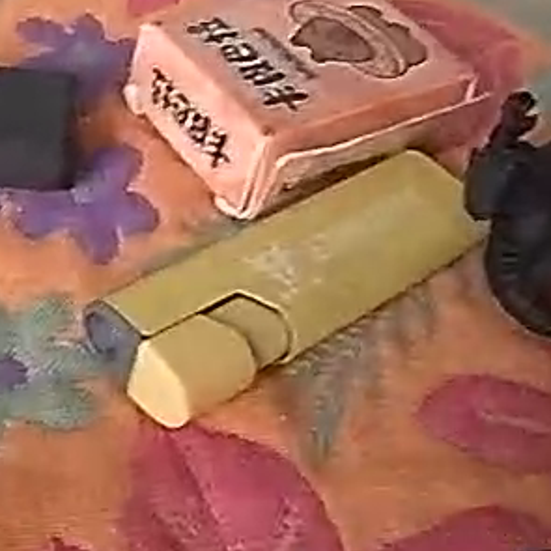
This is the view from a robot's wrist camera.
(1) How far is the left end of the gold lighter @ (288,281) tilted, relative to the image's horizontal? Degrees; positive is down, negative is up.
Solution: 32
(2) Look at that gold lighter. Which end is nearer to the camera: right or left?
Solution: left
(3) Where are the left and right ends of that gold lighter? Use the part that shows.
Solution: (116,385) and (458,176)
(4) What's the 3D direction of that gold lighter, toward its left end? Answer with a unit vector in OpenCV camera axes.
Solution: [-0.67, 0.40, -0.62]
